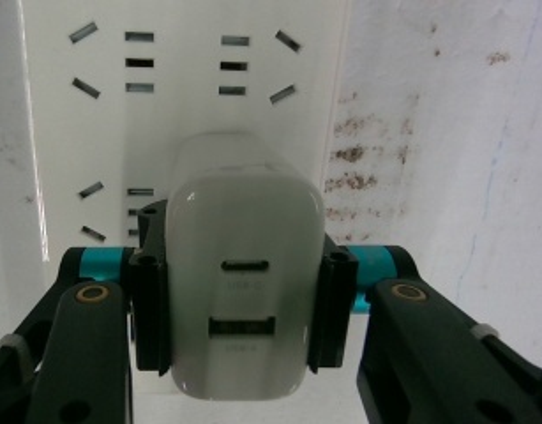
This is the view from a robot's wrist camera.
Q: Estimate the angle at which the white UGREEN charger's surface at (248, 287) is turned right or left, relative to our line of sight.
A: 11 degrees right
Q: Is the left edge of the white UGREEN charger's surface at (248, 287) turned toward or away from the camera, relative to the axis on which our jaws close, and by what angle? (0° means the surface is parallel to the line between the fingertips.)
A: 1 degree toward
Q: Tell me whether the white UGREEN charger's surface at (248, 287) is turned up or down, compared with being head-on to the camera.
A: down
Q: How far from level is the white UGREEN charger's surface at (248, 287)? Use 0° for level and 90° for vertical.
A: 4 degrees
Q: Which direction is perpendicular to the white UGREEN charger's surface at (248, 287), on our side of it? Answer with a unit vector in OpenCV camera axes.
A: x=0.22, y=0.30, z=-0.93
